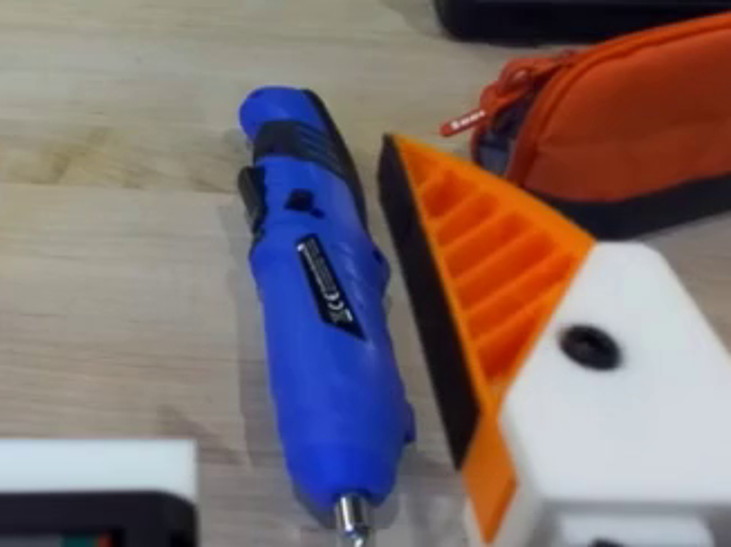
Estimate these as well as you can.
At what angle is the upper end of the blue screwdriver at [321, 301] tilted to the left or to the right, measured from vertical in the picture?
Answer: To the left by 9°
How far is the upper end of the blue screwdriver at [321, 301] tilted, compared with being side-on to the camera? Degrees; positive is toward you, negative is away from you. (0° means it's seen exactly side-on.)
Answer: -40
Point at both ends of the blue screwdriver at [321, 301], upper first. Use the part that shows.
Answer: [287, 84] and [359, 546]
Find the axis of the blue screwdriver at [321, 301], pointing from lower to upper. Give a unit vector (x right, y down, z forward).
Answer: [-0.15, -0.77, 0.62]
